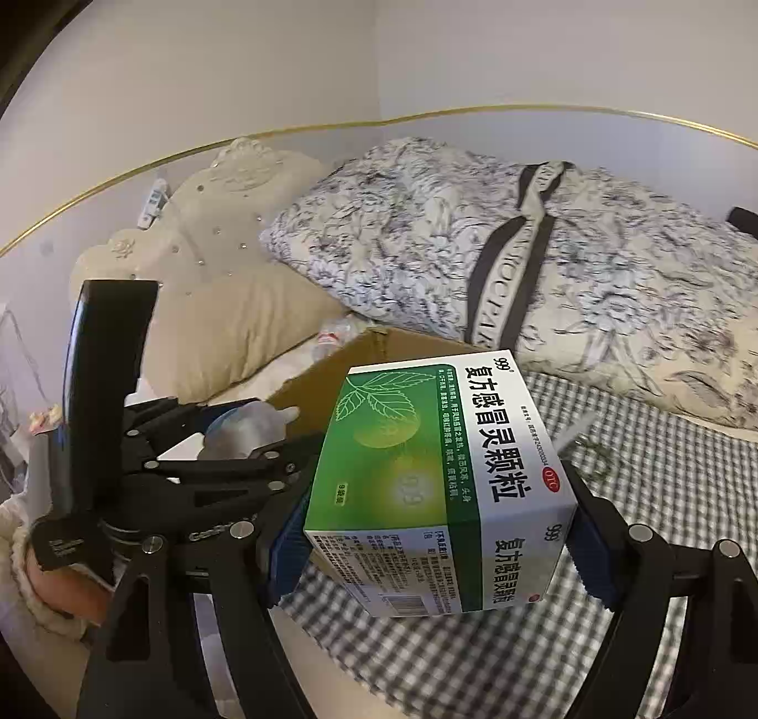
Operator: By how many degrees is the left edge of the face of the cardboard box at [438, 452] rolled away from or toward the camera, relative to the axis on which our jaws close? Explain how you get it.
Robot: Normal (right, down, forward): (-0.20, -0.85, -0.48)
Line between the fingertips: (0.98, 0.00, -0.18)
Result: 6 degrees away from the camera.
